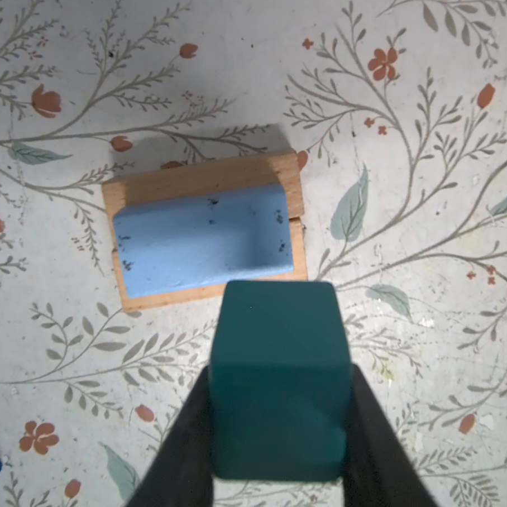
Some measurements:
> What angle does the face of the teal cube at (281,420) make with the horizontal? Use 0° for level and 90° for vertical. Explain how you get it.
Normal (right, down, forward): [-0.05, 0.40, -0.91]
Up: [0.03, 0.36, -0.93]
Result: 5 degrees
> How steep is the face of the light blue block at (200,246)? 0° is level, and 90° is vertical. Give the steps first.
Normal (right, down, forward): [0.03, 0.35, -0.94]
Up: [0.03, 0.36, -0.93]
Result: 1 degree
